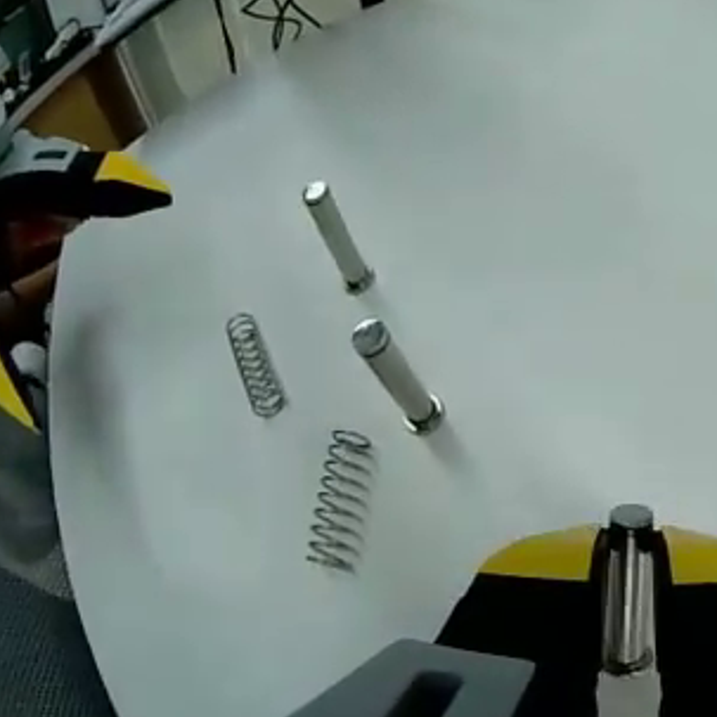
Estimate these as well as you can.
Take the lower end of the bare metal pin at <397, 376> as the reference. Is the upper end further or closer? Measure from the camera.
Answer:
closer
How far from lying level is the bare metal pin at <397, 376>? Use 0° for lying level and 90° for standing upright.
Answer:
88°
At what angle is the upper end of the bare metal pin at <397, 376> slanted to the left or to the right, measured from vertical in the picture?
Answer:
36° to the left
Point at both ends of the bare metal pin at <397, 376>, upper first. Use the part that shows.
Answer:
<359, 323> and <436, 427>
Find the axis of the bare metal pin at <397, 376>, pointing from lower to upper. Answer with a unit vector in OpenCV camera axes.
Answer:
[-0.40, -0.48, -0.78]
